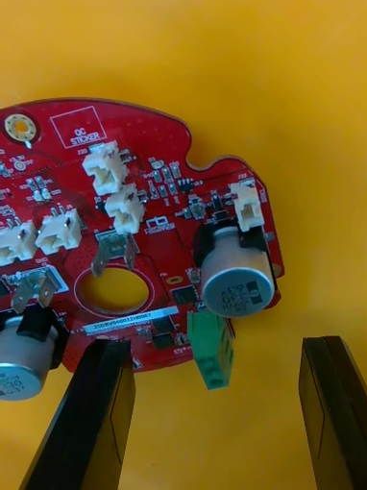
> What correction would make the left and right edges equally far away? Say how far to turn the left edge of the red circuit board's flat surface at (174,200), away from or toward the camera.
turn it toward the camera by 3°
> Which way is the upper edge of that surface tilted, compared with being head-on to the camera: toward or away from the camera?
toward the camera
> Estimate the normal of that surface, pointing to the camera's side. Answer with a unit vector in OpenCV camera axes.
(-0.02, 0.66, -0.75)
